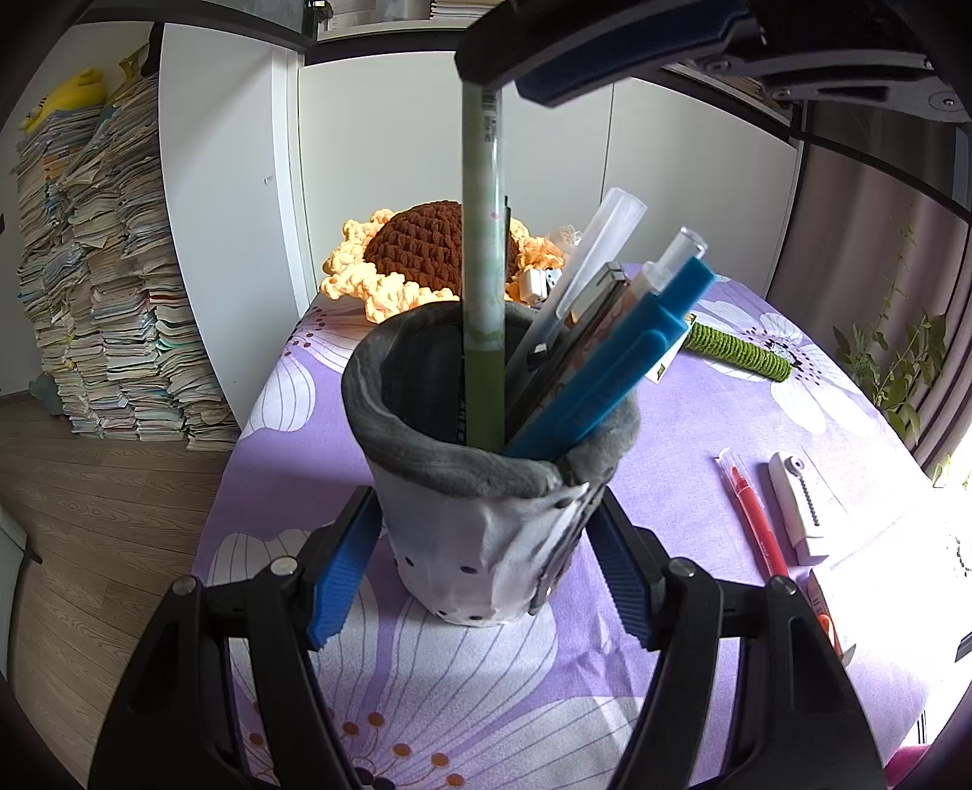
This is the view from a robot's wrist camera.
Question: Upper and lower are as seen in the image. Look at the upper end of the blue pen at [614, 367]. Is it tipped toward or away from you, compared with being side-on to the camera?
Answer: Toward.

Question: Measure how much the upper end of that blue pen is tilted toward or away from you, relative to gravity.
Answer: 7 degrees away.

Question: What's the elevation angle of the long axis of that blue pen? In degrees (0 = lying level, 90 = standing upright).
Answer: 64 degrees.

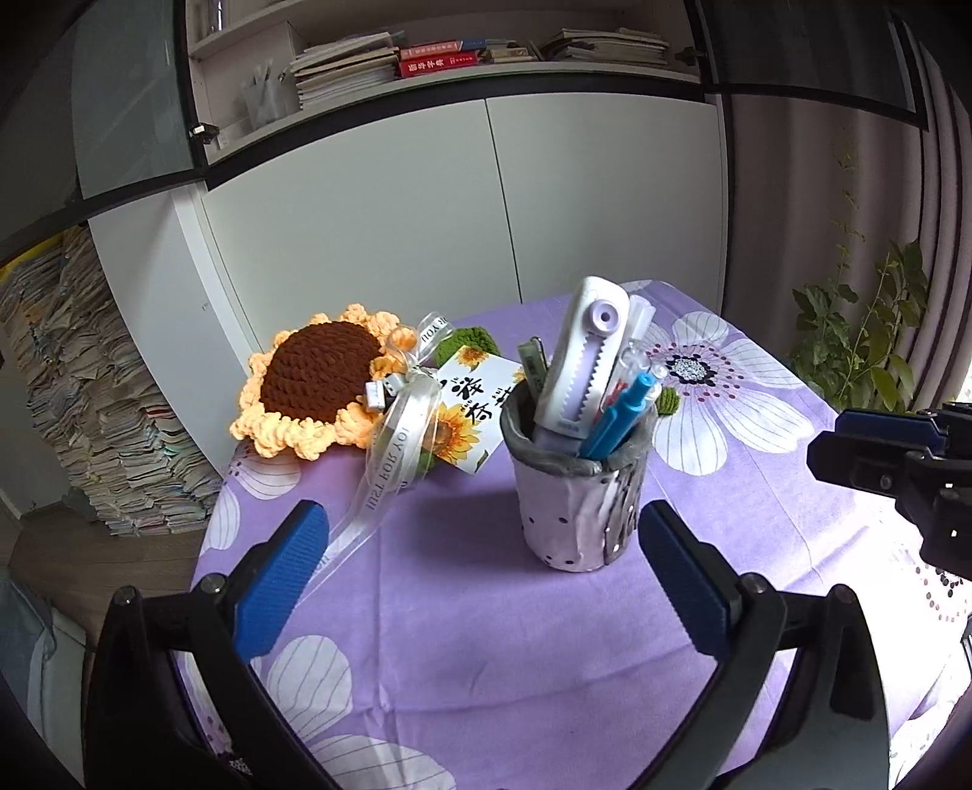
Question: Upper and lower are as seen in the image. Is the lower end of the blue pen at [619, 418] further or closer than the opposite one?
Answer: Further.

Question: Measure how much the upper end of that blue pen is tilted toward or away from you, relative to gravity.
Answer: 1 degree away.

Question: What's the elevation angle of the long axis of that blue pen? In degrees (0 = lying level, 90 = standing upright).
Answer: 64 degrees.

